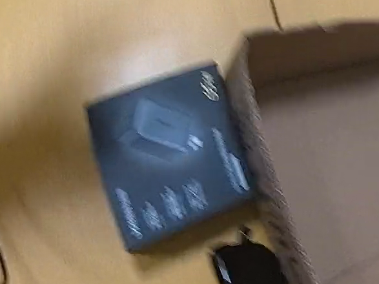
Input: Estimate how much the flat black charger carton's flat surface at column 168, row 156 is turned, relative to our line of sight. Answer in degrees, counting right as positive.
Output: 3
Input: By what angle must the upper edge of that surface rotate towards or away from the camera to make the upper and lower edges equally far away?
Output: turn it towards the camera by 11°
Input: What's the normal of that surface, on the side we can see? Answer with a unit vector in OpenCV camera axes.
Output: (0.10, -0.22, -0.97)
